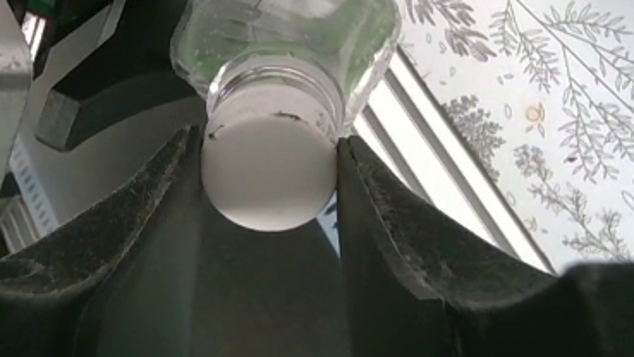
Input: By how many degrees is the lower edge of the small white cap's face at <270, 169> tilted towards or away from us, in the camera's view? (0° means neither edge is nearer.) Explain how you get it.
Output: Normal (right, down, forward): [0.06, 0.56, -0.83]
Result: 33 degrees away from us.
